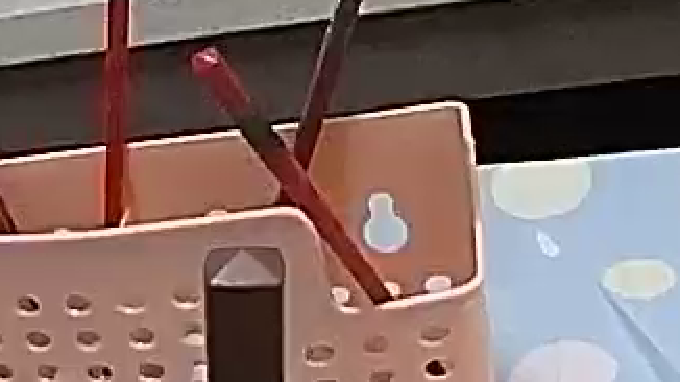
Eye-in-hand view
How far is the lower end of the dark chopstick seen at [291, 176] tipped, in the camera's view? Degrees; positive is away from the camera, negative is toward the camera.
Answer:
46
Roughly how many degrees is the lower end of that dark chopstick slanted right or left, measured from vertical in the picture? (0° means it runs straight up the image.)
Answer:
right by 37 degrees
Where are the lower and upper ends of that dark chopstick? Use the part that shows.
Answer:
[386, 302] and [196, 50]
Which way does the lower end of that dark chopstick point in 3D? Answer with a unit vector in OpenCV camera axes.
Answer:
(0.39, 0.55, 0.74)
